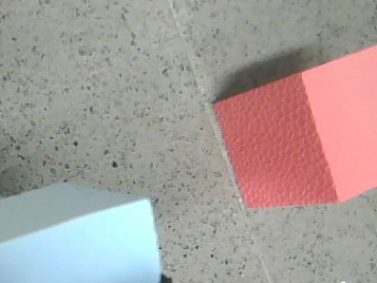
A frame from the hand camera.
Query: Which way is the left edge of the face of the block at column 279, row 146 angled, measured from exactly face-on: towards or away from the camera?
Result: Away from the camera.
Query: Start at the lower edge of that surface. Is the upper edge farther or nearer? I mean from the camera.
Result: Nearer.
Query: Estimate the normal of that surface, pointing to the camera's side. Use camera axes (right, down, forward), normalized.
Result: [-0.78, 0.29, -0.55]
